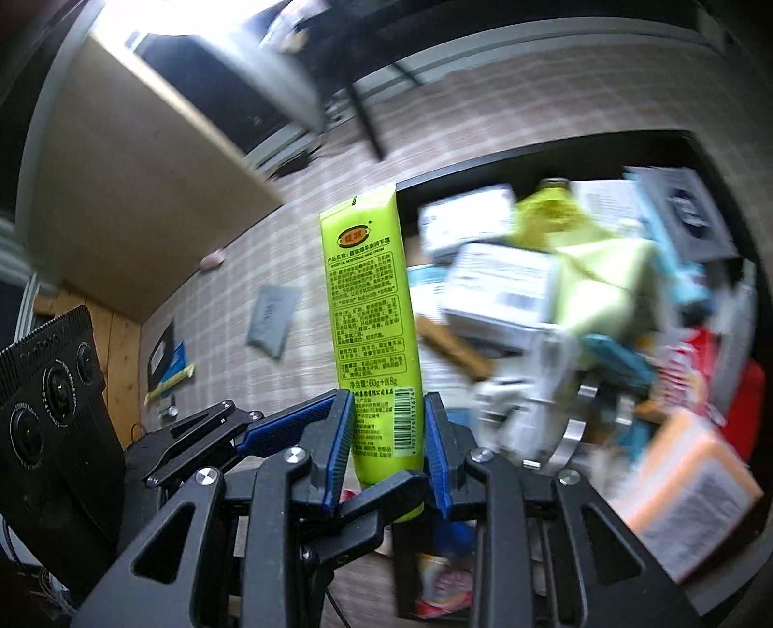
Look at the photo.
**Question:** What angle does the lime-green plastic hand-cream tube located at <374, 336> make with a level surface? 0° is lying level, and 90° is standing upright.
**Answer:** 11°

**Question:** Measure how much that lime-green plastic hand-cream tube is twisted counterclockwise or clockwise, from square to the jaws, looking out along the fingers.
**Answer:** 7° counterclockwise

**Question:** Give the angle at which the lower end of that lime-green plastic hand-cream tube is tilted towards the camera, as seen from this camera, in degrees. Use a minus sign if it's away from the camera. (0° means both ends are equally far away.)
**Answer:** 2

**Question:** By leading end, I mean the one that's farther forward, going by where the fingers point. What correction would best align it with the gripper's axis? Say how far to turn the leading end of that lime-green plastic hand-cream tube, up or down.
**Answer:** Turn it 71° down

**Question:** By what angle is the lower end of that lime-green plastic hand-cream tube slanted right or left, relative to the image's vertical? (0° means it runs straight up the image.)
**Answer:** 7° right

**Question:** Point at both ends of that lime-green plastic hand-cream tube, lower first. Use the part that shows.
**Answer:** <393, 485> and <357, 186>

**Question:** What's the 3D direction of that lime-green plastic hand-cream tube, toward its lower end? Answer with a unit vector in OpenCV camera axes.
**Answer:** x=0.12, y=0.99, z=-0.10

